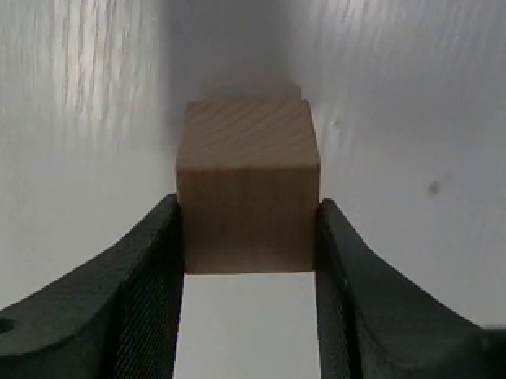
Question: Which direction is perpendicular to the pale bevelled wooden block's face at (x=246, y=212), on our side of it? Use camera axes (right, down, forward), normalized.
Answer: x=0.01, y=0.52, z=-0.86

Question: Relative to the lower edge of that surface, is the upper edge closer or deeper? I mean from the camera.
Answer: Closer

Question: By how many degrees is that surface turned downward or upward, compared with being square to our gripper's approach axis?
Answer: Upward by 24 deg

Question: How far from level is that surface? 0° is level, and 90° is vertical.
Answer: 4 deg

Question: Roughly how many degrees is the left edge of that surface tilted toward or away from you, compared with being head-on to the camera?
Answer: 0 deg

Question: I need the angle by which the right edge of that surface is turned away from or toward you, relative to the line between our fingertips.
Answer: Away from me by 3 deg

